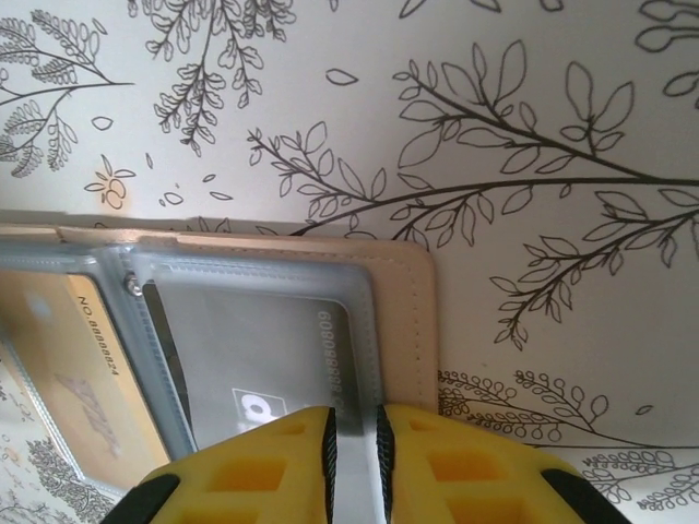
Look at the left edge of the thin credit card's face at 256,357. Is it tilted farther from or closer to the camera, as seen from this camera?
Farther.
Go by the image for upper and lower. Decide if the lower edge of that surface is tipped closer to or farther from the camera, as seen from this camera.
Farther.
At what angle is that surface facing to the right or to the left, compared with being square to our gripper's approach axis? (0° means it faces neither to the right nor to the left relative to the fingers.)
20 deg left.
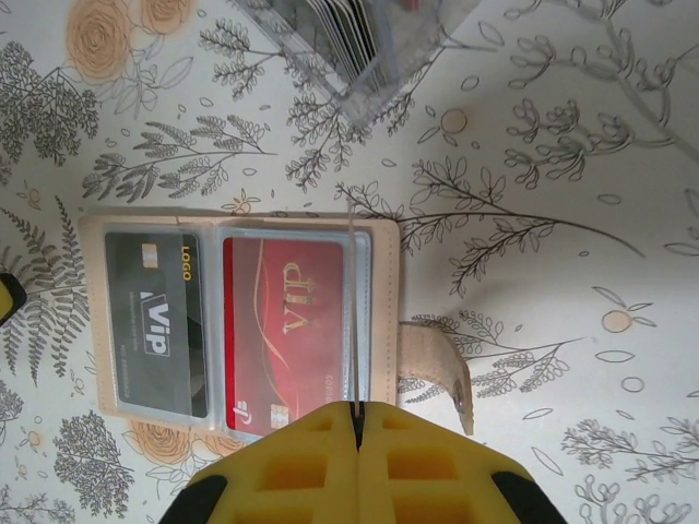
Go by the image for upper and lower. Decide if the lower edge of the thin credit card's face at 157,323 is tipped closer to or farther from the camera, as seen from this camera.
Farther.
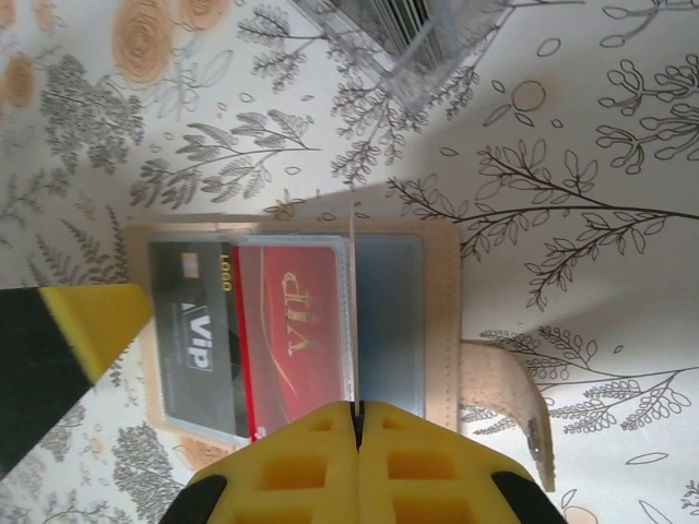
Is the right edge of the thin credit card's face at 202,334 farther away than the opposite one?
Nope.
